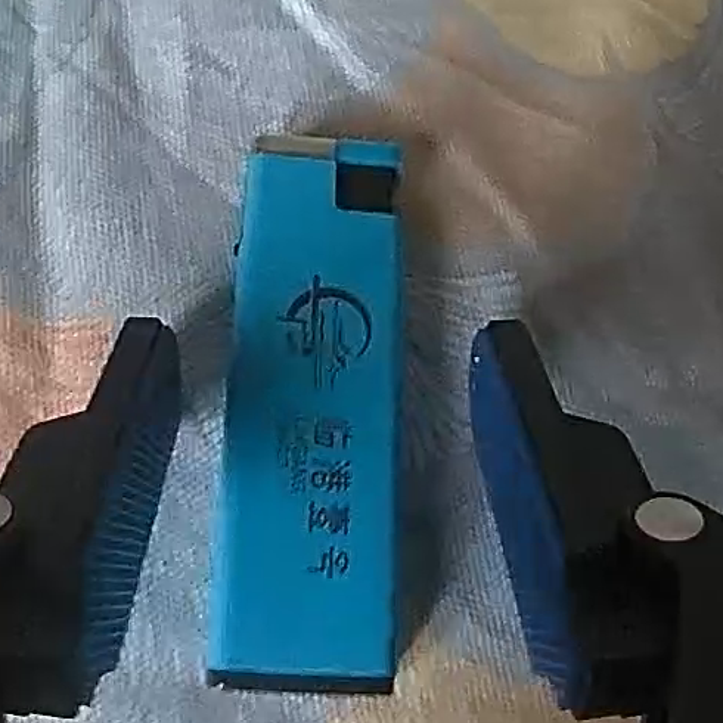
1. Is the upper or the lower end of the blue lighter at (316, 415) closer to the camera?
lower
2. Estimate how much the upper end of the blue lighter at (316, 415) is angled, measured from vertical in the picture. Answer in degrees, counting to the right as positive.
3
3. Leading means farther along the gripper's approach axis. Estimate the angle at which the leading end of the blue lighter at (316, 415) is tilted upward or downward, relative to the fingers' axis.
up by 39 degrees
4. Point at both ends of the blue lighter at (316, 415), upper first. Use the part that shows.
(329, 137) and (302, 690)
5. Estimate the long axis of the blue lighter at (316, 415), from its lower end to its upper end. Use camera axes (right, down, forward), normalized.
[0.02, -0.94, 0.34]
